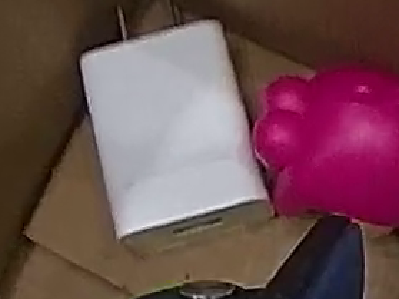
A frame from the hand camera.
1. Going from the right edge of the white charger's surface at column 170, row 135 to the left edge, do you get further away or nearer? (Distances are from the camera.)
Further away.
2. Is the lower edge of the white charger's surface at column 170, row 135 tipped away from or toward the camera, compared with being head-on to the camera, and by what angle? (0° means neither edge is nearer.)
Toward by 13°.
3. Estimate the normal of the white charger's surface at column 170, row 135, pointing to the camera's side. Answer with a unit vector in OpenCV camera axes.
[-0.20, -0.21, -0.96]
